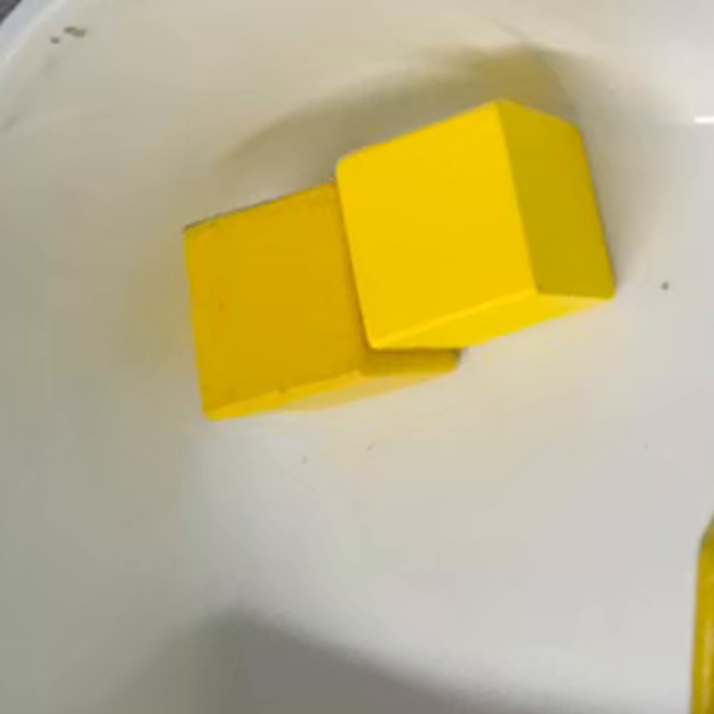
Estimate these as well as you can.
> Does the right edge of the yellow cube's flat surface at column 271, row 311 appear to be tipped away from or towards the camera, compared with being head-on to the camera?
towards the camera
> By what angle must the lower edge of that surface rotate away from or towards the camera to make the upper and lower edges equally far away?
turn it 4 degrees away from the camera
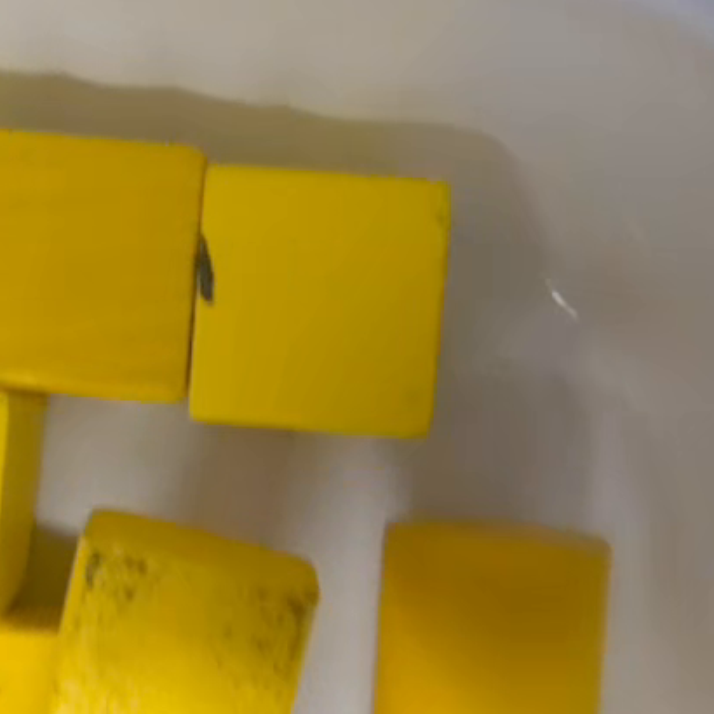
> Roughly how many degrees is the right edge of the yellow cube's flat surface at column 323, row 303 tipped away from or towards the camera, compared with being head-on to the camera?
4 degrees away from the camera
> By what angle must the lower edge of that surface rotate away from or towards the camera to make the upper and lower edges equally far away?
turn it 6 degrees away from the camera
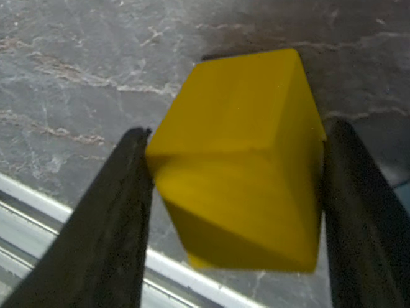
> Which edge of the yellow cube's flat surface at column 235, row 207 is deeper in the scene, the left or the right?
the left edge
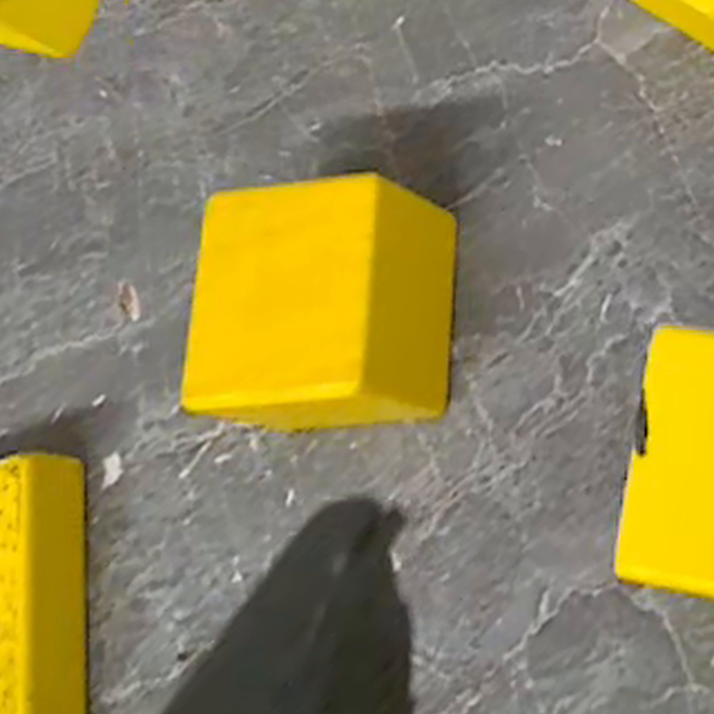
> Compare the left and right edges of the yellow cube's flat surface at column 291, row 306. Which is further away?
the left edge
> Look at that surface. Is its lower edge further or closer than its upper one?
closer
